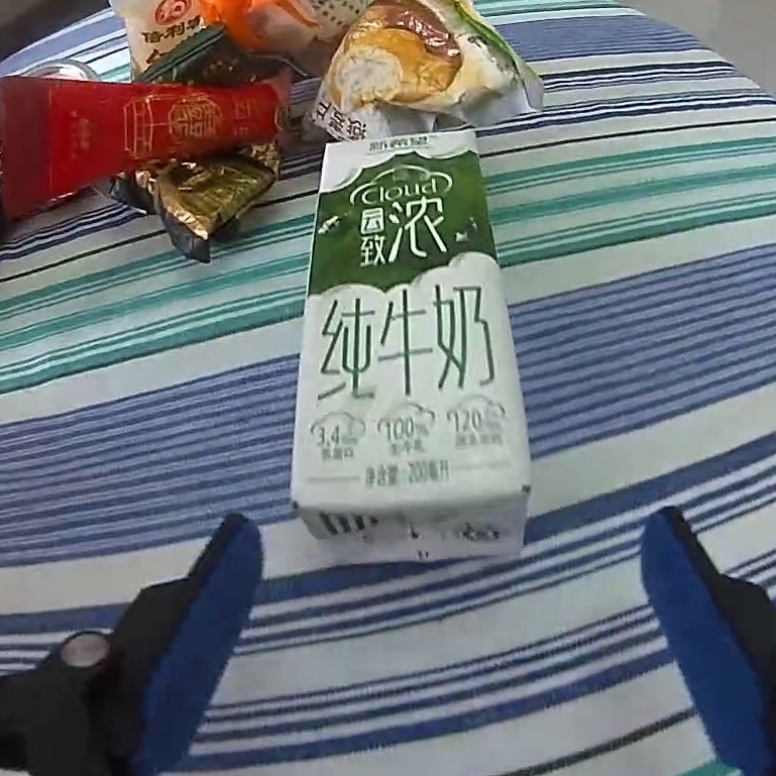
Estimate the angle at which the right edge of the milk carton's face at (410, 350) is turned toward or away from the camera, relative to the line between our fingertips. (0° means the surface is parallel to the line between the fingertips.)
5 degrees toward the camera
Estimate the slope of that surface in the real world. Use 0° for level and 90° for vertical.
4 degrees
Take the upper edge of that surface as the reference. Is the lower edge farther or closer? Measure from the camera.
closer
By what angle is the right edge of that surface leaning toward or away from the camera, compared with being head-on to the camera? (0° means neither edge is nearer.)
9 degrees toward the camera
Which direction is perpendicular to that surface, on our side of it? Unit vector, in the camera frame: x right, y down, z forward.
[-0.15, -0.51, -0.85]
